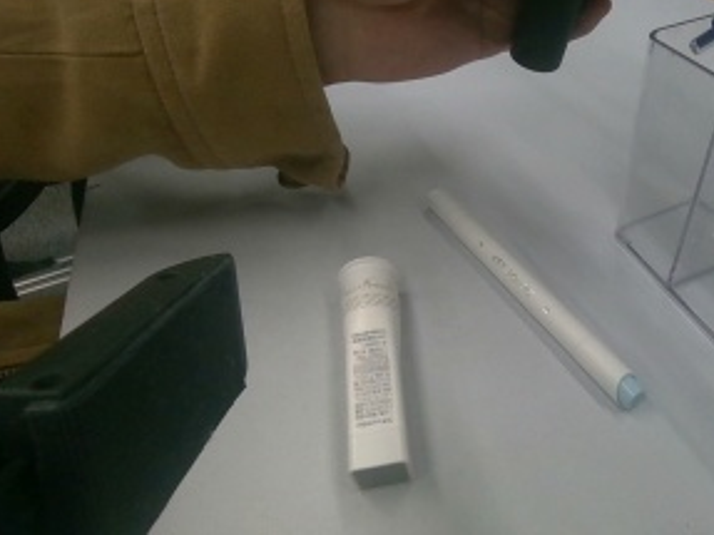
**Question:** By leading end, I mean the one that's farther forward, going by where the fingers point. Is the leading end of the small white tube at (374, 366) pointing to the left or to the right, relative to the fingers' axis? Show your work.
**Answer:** Ends: upper (368, 257); lower (381, 485)
Axis, lower to upper (right, down, forward): [-0.03, -0.75, 0.66]
Fingers: [0.15, -0.36, 0.92]
Result: To the left.

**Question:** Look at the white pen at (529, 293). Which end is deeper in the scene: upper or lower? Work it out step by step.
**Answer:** Ends: upper (430, 193); lower (637, 402)
Axis, lower to upper (right, down, forward): [-0.42, -0.60, 0.68]
Result: The upper end.

